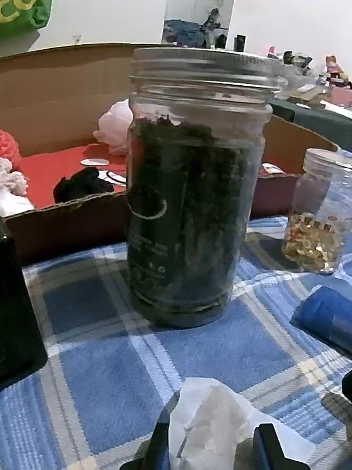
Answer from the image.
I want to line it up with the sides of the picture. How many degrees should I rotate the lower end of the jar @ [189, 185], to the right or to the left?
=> Turn it right by 5 degrees.
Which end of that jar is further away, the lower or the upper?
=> Lower.
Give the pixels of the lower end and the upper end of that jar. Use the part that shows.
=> [178, 326] and [204, 47]
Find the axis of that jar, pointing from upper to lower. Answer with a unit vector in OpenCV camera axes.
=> x=-0.05, y=0.88, z=0.48
